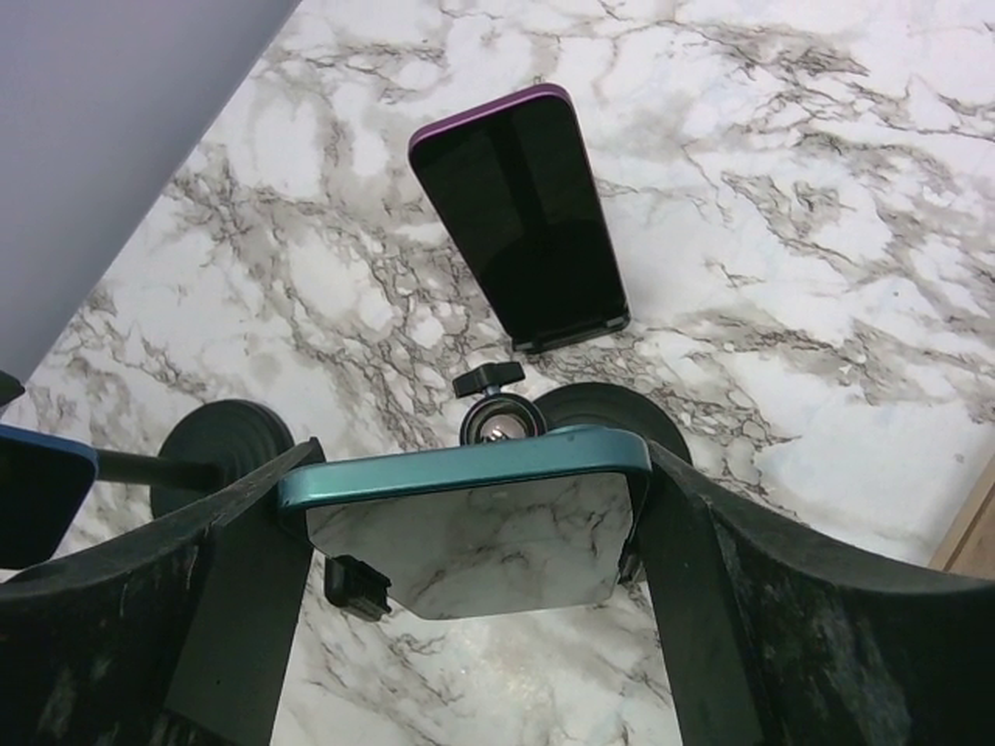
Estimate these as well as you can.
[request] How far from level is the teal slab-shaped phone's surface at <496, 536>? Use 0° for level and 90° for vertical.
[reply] 75 deg
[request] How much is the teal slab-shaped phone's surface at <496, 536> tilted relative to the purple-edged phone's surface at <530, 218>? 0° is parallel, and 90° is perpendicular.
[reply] 1 deg
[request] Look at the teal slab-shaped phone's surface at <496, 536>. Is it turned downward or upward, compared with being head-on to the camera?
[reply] downward
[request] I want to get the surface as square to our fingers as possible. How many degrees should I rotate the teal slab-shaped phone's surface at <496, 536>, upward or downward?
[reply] turn it 8 deg upward
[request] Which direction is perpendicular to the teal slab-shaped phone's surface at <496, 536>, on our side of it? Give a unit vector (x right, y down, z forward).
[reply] (0.09, 0.84, -0.54)
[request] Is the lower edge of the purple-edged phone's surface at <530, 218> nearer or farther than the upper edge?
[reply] farther
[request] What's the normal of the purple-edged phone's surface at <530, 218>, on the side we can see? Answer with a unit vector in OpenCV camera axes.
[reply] (0.09, 0.82, -0.56)
